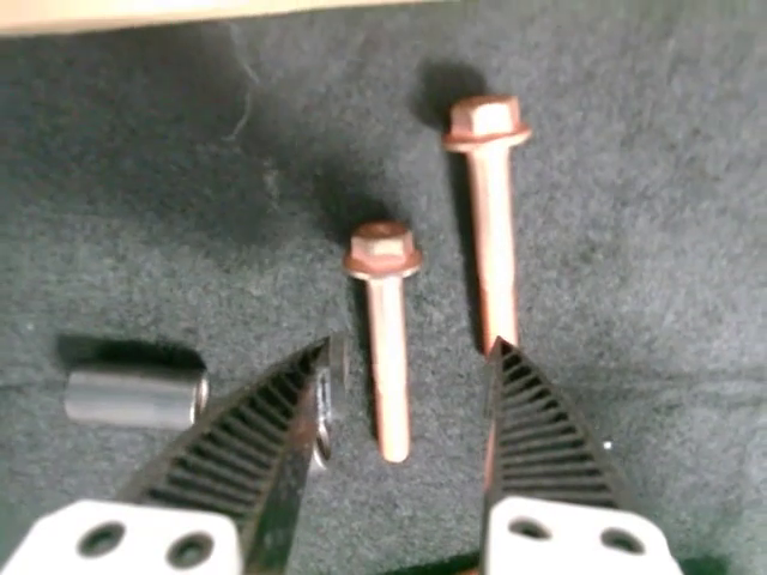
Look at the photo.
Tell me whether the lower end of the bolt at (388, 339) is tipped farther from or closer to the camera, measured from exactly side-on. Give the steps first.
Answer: Ends: lower (396, 462); upper (380, 221)
Axis, upper to lower (right, down, forward): x=0.06, y=0.88, z=0.48
Result: farther
